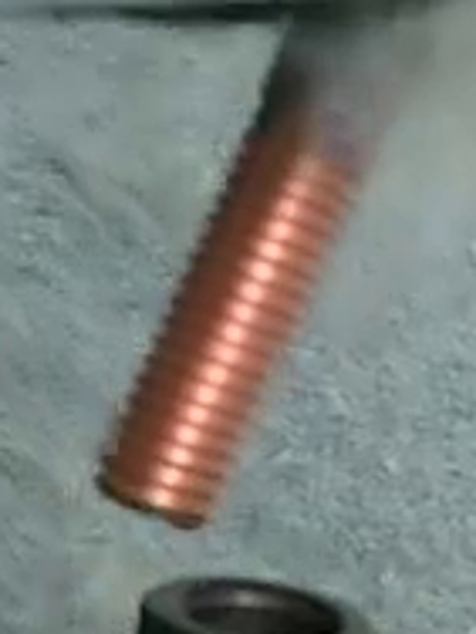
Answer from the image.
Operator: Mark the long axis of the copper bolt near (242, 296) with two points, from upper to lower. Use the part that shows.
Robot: (338, 78) and (147, 511)
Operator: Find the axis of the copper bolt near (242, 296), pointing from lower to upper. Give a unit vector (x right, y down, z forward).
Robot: [0.40, -0.91, 0.07]
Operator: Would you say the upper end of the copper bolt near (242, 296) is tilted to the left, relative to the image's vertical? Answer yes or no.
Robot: No
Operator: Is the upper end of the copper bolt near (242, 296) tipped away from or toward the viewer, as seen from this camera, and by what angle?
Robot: Away from the viewer by 5°
